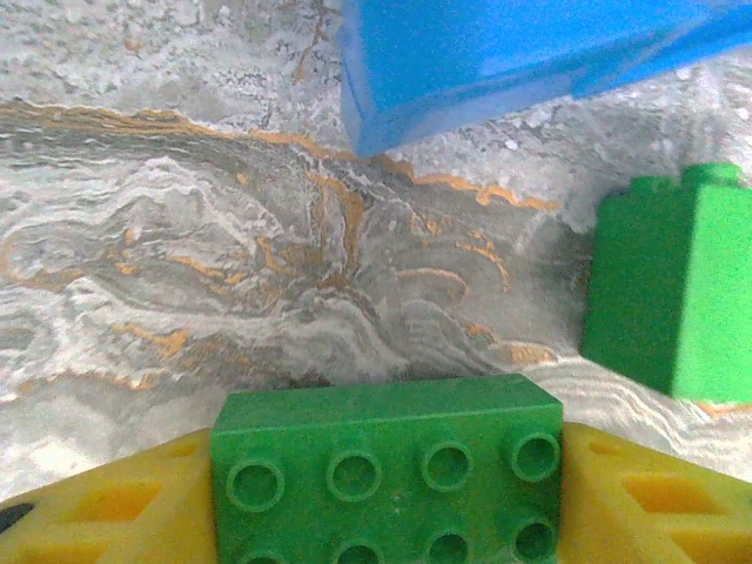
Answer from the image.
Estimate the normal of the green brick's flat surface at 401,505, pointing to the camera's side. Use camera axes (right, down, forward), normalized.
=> [0.10, 0.02, -0.99]
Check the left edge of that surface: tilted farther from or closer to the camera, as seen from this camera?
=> Closer to the camera.
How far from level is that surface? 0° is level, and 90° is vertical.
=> 4 degrees.
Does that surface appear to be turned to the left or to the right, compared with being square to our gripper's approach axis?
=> To the right.
